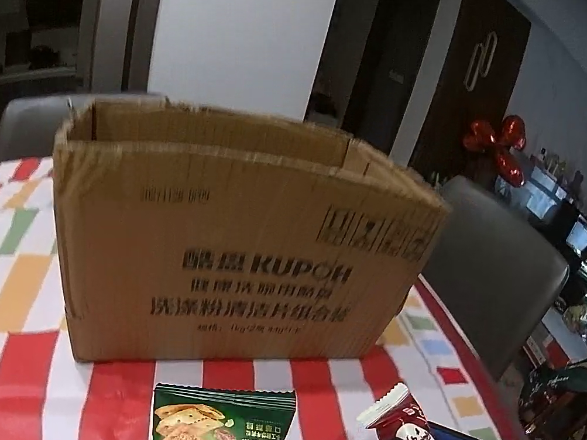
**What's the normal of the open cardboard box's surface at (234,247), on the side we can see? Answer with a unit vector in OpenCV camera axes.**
(0.30, 0.49, -0.82)

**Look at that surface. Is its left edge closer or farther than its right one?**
closer

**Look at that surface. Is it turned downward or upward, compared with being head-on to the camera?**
down

